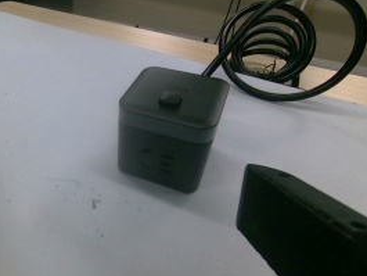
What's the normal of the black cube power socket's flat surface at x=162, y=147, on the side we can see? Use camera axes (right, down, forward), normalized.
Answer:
x=-0.23, y=0.57, z=-0.79
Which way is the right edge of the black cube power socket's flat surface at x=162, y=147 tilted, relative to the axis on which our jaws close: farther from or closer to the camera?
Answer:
closer
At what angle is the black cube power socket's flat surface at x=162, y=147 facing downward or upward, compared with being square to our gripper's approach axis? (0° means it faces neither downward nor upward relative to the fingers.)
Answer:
down by 27 degrees
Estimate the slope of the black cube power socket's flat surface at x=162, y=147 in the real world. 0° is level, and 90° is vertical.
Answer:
89 degrees
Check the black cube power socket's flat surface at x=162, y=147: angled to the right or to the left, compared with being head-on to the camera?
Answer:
left
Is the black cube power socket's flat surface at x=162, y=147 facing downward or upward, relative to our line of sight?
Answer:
down
